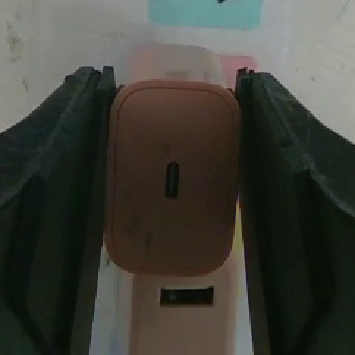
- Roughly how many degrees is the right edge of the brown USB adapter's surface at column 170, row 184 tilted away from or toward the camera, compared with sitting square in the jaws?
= 5° away from the camera
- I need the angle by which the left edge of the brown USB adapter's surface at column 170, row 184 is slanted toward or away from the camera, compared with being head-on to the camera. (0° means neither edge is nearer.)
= 5° toward the camera
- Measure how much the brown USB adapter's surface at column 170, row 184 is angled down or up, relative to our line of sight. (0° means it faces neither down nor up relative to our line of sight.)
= 21° down
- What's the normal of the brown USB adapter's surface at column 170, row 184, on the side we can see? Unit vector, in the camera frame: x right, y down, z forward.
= x=0.09, y=0.35, z=-0.93
